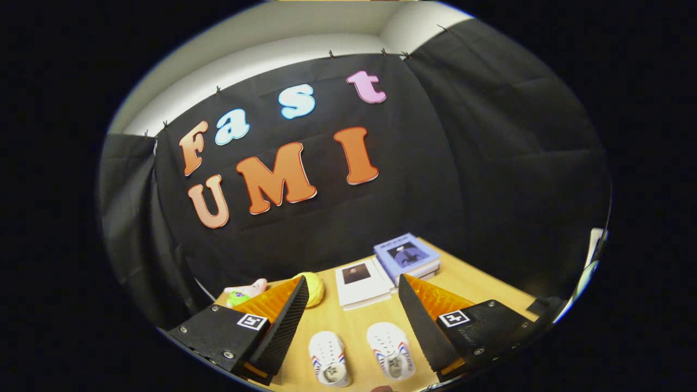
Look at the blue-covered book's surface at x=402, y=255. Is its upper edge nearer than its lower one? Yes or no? no
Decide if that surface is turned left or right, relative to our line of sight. left
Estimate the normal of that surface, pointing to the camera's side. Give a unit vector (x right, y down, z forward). (-0.32, -0.94, -0.14)
